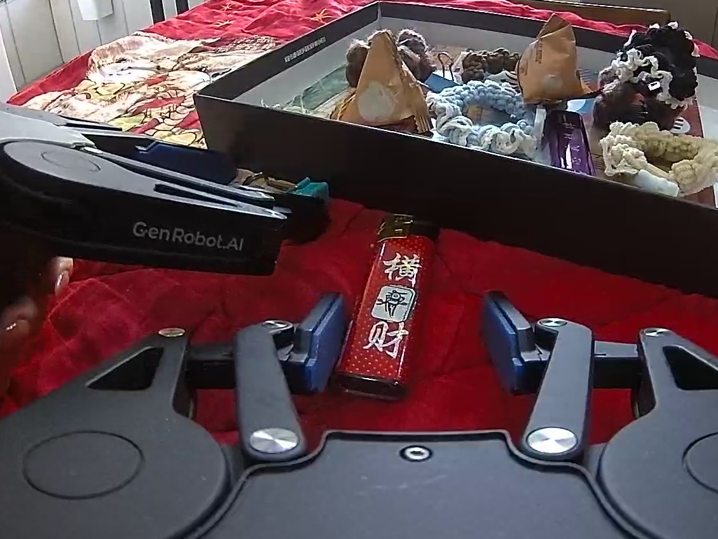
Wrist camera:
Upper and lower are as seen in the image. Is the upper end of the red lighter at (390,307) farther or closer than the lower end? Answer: Farther
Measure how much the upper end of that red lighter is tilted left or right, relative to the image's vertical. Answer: 17 degrees right
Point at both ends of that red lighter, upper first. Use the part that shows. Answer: (416,219) and (363,396)
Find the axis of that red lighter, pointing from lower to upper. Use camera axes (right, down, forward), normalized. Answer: x=0.27, y=-0.69, z=0.67
